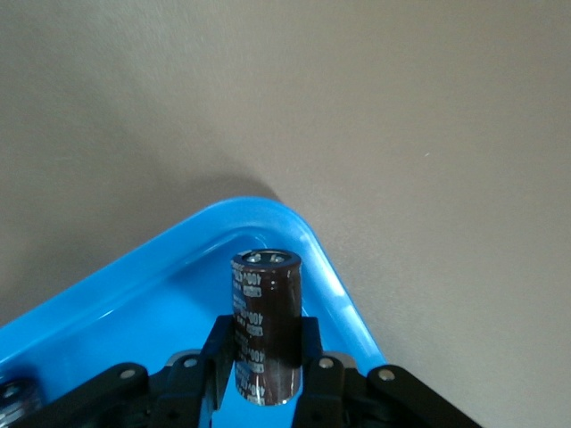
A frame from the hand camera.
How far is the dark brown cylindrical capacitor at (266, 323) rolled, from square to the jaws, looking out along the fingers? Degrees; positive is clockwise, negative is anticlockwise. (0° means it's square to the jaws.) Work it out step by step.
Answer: Ends: lower (271, 405); upper (262, 249)
Axis, upper to lower (right, down, forward): [0.04, 0.98, 0.17]
Fingers: [0.01, -0.08, 1.00]
Result: -1
